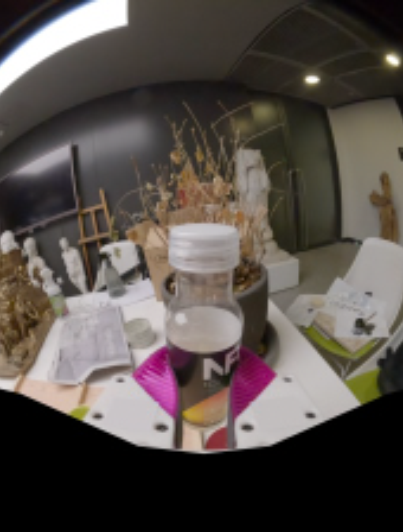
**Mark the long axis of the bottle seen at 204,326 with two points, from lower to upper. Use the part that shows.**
204,426 and 204,224

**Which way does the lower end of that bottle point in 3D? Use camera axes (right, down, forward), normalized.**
[0.00, 0.97, 0.25]

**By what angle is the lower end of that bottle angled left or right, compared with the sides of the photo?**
0°

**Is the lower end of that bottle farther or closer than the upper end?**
farther

